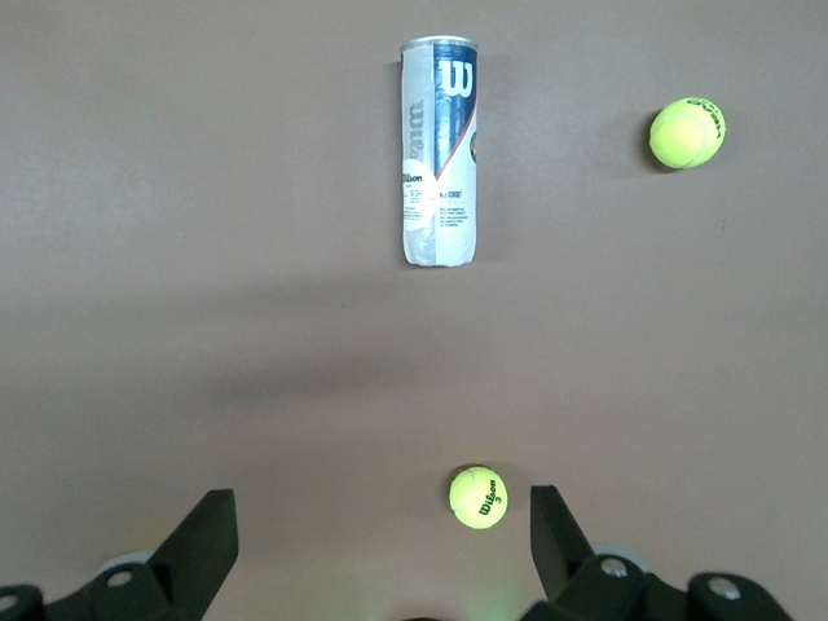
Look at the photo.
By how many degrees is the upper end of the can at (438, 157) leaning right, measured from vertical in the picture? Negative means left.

1

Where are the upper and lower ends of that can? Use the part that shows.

(439, 36) and (437, 265)

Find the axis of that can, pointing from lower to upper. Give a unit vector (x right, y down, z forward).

[0.00, -0.97, -0.24]

